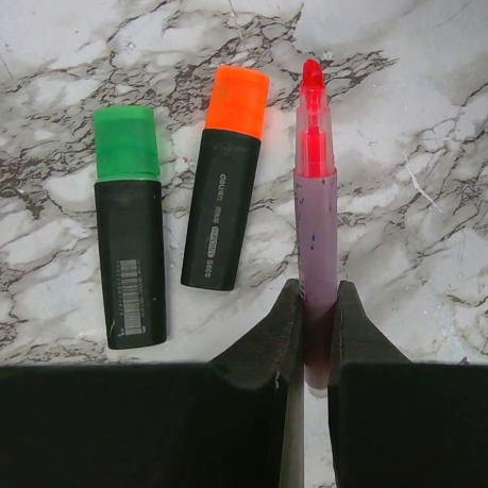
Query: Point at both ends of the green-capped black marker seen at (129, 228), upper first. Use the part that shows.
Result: (123, 105) and (137, 347)
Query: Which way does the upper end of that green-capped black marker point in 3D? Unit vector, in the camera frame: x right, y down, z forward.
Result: x=-0.07, y=-1.00, z=0.05
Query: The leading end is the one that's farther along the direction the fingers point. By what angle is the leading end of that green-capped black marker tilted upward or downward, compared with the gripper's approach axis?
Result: up by 37 degrees
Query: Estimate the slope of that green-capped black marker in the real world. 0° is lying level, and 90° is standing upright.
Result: 3 degrees
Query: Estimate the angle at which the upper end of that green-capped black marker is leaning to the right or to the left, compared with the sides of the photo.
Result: left by 3 degrees
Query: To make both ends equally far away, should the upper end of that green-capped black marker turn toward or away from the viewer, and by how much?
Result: turn it toward the viewer by 6 degrees
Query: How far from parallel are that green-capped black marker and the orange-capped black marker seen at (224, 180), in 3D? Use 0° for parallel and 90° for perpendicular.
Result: 12 degrees
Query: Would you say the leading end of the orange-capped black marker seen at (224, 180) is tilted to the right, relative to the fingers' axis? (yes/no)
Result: yes
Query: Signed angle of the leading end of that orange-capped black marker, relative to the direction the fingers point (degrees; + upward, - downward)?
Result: 35
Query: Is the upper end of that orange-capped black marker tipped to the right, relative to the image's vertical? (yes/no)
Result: yes
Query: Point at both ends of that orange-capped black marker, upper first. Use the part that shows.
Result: (242, 67) and (207, 288)
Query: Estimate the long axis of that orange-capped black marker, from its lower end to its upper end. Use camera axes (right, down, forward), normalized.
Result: x=0.14, y=-0.99, z=0.04
